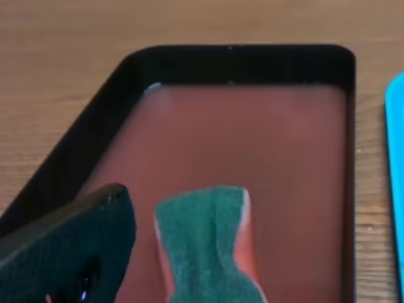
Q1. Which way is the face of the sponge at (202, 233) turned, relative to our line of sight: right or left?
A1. Left.

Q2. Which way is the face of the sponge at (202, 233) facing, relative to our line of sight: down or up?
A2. Up.

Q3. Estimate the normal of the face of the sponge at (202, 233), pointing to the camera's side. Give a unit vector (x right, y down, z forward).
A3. [-0.23, -0.62, -0.75]

